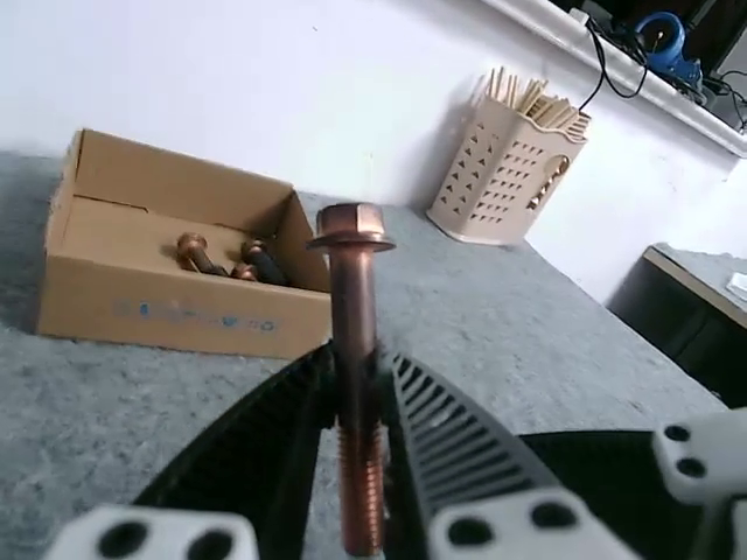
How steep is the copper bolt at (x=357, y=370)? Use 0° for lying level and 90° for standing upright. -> 51°
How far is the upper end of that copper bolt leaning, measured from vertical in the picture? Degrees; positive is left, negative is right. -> 3
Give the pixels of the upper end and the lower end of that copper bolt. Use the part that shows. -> (x=348, y=203) and (x=366, y=558)
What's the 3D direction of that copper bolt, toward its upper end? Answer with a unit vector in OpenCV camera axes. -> x=-0.05, y=-1.00, z=0.00
